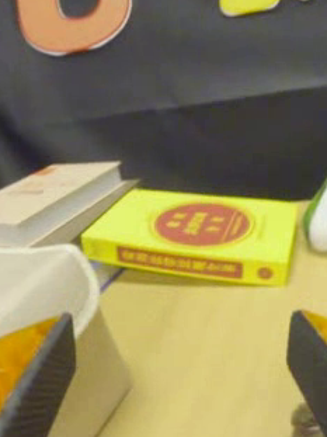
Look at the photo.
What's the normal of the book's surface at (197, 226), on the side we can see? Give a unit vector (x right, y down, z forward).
[-0.07, -0.86, -0.51]

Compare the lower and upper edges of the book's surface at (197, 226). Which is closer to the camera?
Lower

